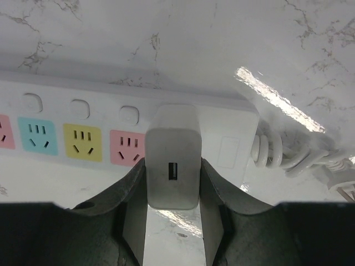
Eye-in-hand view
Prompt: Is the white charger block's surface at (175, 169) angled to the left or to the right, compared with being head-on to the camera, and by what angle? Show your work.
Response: Normal (right, down, forward): [-0.01, 0.27, -0.96]
Result: 1 deg left

